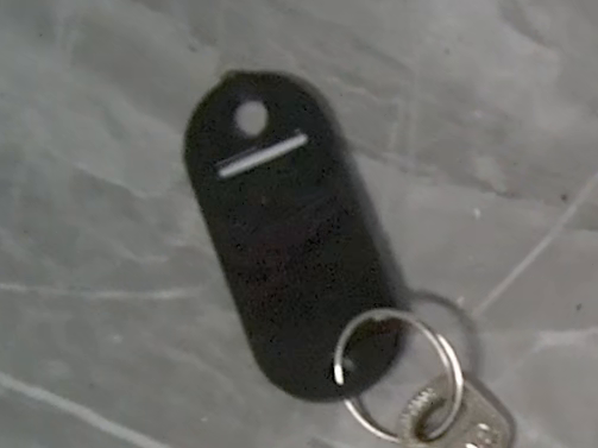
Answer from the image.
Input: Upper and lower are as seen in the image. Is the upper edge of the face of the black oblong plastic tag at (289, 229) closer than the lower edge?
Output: Nope
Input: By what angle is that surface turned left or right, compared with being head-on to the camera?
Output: Left by 24°
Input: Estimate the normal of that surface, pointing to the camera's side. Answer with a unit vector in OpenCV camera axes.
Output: (-0.36, -0.44, -0.82)
